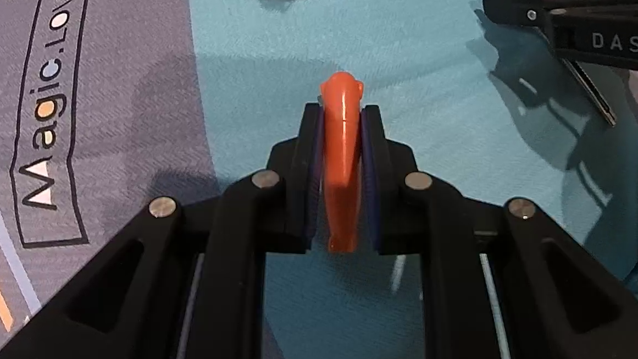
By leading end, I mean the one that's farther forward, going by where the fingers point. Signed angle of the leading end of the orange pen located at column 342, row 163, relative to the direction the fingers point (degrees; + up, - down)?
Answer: 43
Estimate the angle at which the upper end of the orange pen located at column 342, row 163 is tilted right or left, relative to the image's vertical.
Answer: left by 2°
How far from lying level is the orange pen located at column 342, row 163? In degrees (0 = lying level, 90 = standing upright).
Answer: 5°
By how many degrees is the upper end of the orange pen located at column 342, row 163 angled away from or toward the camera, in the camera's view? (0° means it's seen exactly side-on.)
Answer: away by 10°
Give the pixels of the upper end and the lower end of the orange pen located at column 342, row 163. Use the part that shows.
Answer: column 339, row 72 and column 344, row 252
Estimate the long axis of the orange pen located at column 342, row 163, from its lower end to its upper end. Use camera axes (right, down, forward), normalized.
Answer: x=0.00, y=-0.99, z=0.11
